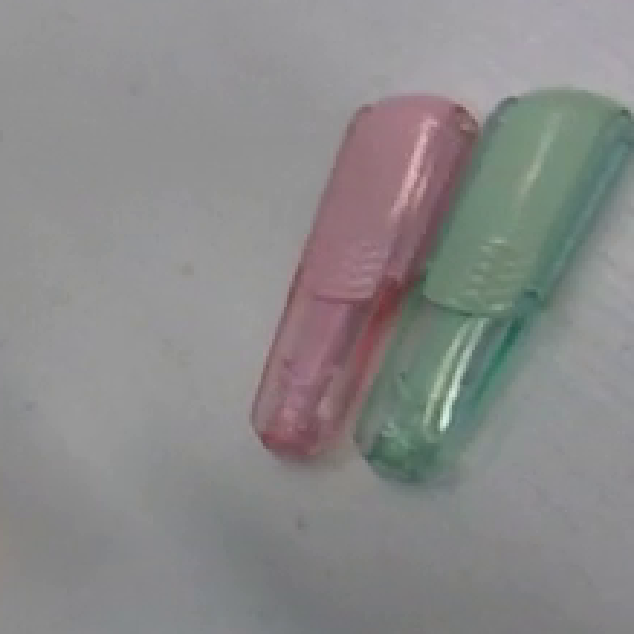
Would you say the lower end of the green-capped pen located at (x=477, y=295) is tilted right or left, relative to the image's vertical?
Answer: Left.
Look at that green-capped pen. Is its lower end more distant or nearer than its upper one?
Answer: Nearer.
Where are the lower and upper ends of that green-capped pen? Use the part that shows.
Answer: (x=387, y=475) and (x=580, y=90)
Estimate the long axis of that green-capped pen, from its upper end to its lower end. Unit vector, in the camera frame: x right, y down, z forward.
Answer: [-0.37, 0.92, -0.14]
